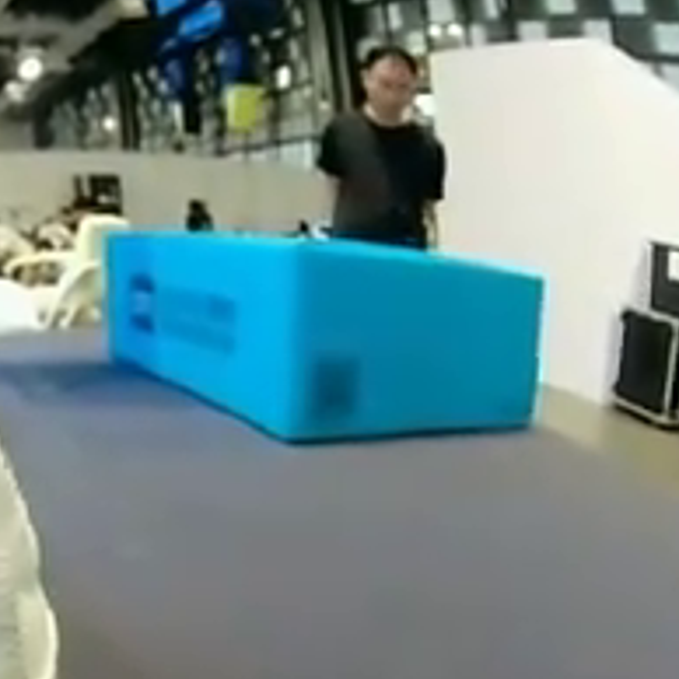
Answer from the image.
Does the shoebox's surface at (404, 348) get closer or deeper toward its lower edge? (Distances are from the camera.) deeper
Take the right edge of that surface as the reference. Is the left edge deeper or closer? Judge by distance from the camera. closer
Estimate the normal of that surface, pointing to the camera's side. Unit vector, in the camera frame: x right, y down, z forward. [0.62, 0.17, -0.77]
